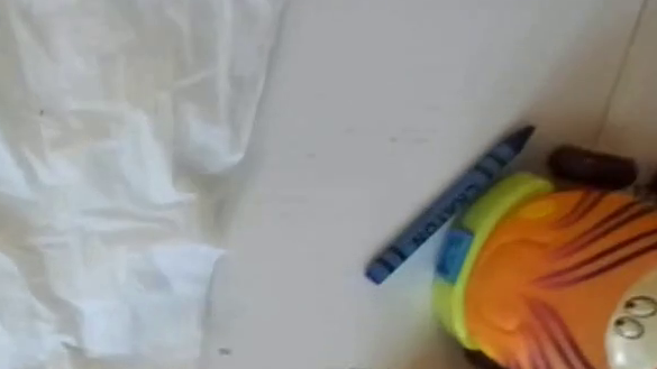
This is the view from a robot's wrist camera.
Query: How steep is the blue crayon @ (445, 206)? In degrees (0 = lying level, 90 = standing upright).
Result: 0°.
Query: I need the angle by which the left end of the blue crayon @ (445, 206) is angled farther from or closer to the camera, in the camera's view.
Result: Closer to the camera by 14°.
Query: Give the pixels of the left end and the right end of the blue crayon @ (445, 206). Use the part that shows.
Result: (367, 279) and (532, 125)
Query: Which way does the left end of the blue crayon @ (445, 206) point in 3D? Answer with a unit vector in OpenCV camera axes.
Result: [-0.67, 0.72, -0.18]
